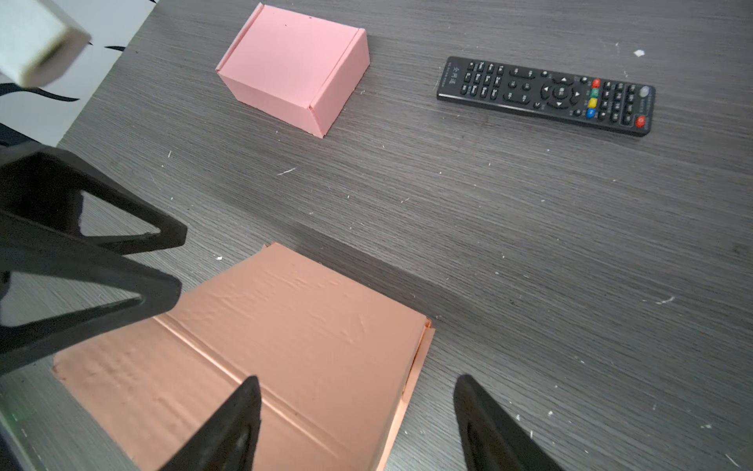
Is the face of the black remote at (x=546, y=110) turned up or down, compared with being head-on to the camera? Up
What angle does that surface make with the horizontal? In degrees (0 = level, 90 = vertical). 5 deg
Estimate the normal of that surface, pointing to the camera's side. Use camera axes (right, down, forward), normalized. [-0.12, -0.24, -0.96]
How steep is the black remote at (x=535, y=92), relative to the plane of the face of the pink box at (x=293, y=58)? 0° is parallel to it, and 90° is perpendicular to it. 4 deg
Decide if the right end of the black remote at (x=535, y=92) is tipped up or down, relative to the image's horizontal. Down
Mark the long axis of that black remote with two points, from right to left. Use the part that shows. (x=661, y=112) and (x=440, y=76)
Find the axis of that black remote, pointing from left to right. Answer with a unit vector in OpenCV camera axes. [0.94, 0.29, -0.18]
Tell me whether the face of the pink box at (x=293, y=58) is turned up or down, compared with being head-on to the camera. Up
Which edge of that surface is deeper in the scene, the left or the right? Left
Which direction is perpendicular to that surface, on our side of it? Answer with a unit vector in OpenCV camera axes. [-0.18, -0.28, -0.94]
